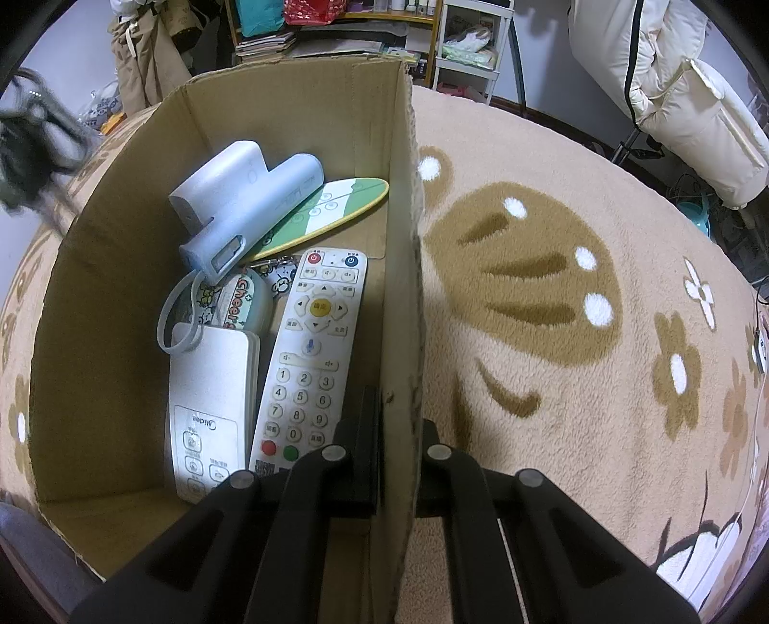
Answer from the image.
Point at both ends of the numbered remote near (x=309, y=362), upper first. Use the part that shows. (x=342, y=245) and (x=284, y=481)
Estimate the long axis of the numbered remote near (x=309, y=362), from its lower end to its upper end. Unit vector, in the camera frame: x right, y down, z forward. (0.15, -0.87, 0.47)
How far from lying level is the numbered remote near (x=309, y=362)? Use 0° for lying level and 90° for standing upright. 6 degrees
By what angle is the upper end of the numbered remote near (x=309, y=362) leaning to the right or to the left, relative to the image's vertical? 14 degrees to the right
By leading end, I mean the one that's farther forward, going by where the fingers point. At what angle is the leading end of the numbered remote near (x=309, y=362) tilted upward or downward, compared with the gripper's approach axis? 48 degrees upward
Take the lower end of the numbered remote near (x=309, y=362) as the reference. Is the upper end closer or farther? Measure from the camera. farther
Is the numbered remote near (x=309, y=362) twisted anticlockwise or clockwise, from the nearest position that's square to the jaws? clockwise
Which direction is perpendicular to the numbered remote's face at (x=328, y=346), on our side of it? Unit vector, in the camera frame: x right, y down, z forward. (0.06, -0.46, -0.88)
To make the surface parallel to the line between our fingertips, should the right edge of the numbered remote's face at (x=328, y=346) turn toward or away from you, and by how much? turn it 3 degrees toward me
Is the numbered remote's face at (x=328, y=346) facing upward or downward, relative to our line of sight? upward
